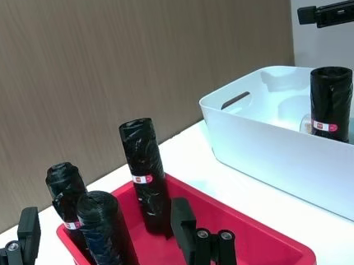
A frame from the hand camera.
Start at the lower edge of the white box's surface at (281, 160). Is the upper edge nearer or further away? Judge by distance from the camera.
Nearer
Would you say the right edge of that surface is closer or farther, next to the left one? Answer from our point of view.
Closer
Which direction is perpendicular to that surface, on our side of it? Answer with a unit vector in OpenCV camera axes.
[-0.74, 0.51, -0.44]
